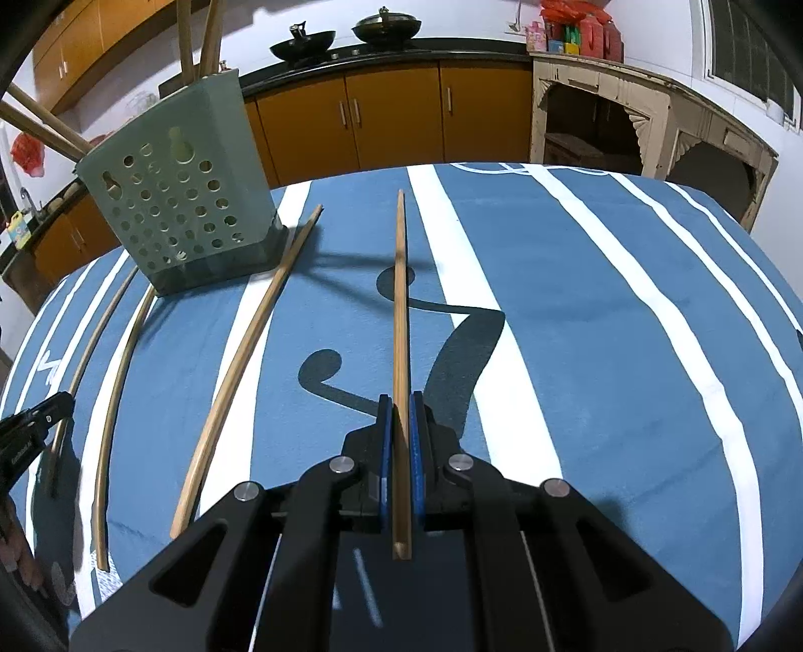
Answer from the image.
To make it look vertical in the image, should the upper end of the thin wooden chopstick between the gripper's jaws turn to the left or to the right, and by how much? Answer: 0 degrees
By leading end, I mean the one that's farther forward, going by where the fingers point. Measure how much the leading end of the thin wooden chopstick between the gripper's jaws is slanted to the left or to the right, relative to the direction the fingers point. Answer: 0 degrees
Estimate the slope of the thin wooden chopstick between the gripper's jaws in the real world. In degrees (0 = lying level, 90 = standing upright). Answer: 1 degree
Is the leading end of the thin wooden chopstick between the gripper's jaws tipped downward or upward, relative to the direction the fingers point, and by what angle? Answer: 34 degrees upward
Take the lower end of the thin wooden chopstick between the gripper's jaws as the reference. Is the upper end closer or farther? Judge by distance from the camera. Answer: farther
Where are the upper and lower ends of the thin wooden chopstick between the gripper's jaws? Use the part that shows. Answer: (400, 190) and (402, 560)
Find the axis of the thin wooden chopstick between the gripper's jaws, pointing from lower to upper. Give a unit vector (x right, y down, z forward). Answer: (0.00, -0.75, 0.66)
